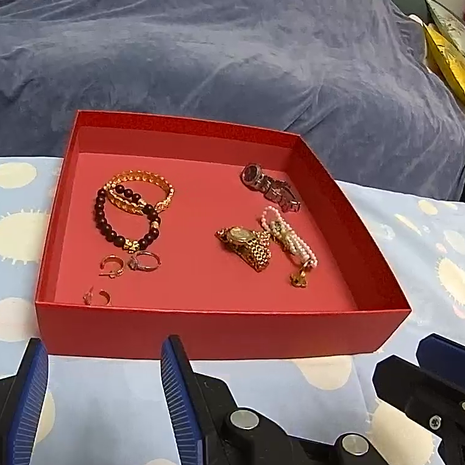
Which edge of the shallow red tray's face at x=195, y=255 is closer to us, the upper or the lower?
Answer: Lower
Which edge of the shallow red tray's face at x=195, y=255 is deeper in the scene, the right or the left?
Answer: Right
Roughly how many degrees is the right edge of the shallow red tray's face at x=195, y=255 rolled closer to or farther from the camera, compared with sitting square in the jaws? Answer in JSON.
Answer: {"direction": "farther", "degrees": 2}
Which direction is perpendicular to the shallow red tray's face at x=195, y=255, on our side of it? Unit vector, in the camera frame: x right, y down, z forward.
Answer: (0.27, -0.74, -0.61)
